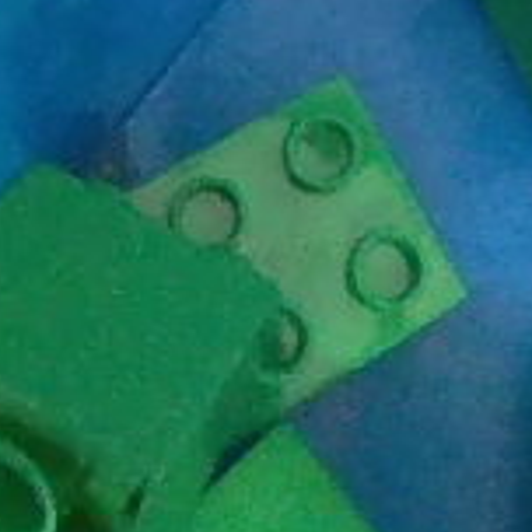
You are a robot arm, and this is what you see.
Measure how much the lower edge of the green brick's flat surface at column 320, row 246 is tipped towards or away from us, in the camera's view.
2 degrees towards us
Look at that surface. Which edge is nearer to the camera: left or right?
The left edge
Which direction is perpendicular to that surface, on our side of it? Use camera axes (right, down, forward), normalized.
[0.16, -0.03, -0.99]
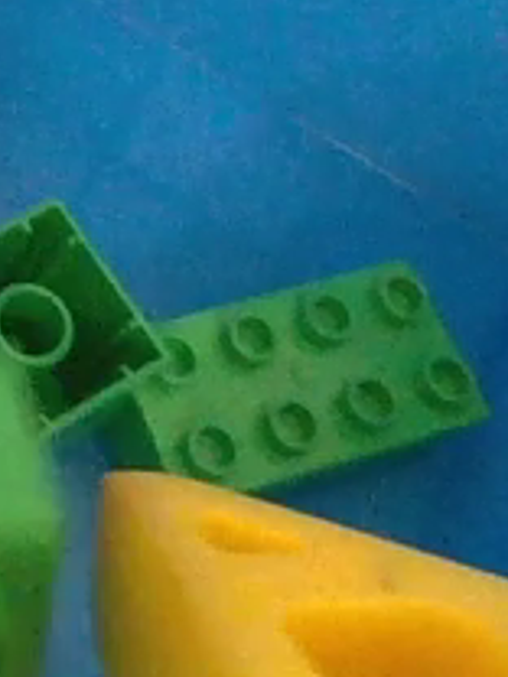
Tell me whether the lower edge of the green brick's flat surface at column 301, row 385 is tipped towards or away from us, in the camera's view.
Towards us
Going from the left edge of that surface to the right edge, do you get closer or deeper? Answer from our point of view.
Deeper
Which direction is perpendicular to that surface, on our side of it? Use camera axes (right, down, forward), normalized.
[0.42, -0.30, -0.86]
